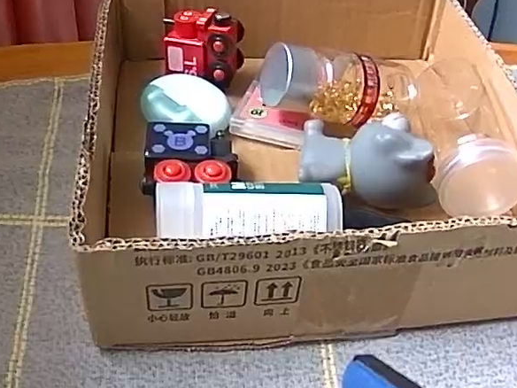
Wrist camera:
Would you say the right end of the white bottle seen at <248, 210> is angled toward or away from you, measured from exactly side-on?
Away.

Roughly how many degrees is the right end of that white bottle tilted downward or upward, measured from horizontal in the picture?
Up by 2°.

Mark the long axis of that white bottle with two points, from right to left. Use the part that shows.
<341, 207> and <155, 212>

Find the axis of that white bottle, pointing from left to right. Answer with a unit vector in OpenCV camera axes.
x=0.98, y=-0.03, z=0.18

